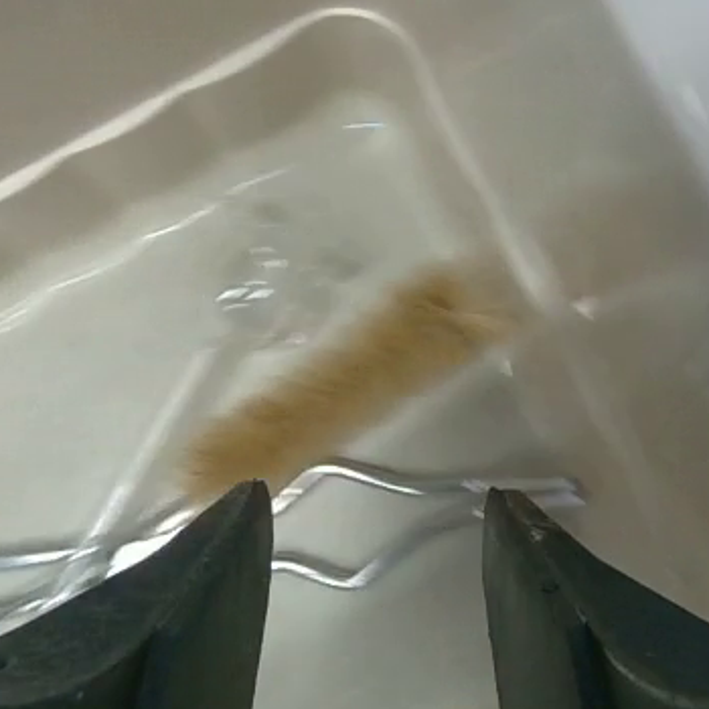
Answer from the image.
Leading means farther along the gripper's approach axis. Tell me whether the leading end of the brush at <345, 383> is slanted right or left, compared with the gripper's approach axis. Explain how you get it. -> Ends: right <504, 274>; left <184, 494>
Axis, left to right (right, down, forward): (0.82, -0.57, -0.07)
Fingers: (0.03, -0.73, 0.68)
Result: right
